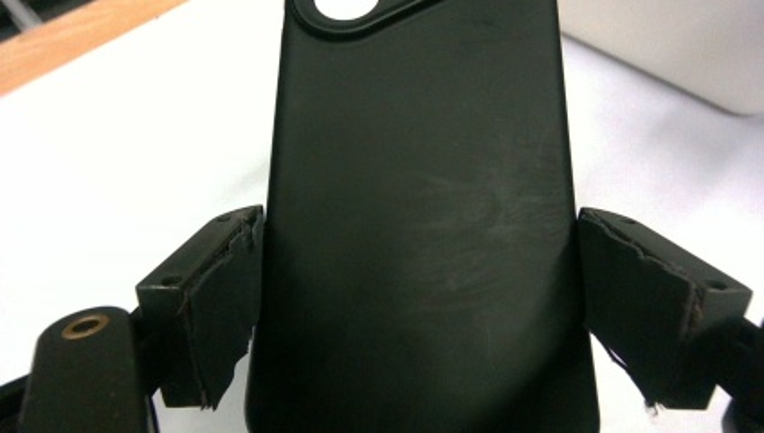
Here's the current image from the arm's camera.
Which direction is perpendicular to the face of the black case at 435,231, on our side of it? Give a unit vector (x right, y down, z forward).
(-0.05, -0.20, -0.98)

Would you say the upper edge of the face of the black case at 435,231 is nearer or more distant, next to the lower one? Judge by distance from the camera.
more distant

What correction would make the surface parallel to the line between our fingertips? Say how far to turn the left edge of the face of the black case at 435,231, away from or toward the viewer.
turn it 3° toward the viewer

